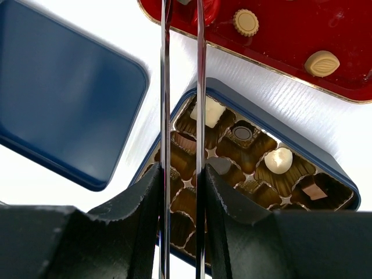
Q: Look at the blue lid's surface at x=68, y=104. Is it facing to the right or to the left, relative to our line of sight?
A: to the left
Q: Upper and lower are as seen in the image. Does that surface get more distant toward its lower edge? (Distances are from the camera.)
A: yes
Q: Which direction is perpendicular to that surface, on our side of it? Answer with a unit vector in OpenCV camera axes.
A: (-0.18, 0.42, -0.89)
